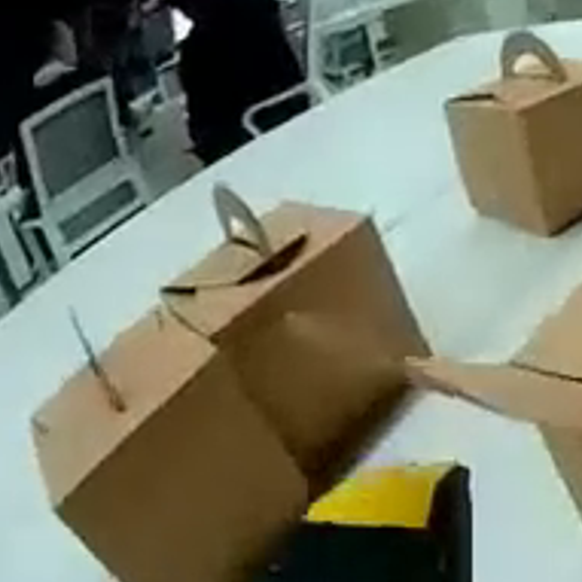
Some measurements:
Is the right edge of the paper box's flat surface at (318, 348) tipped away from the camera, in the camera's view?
Yep.
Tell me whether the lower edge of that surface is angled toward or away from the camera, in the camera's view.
Away.
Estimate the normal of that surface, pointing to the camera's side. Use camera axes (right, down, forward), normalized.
x=0.45, y=0.15, z=-0.88
